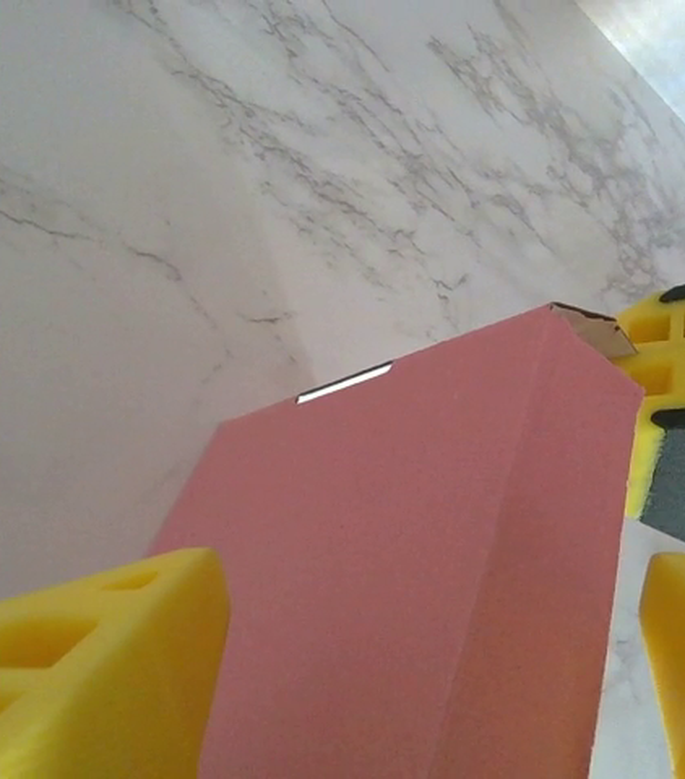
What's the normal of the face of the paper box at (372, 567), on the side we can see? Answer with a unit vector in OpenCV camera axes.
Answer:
[-0.70, -0.57, -0.42]
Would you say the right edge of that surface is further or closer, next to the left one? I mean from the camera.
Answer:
closer
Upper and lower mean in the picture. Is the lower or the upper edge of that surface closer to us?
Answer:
lower
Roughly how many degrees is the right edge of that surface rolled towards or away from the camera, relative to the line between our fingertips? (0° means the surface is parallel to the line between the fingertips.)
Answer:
40° towards
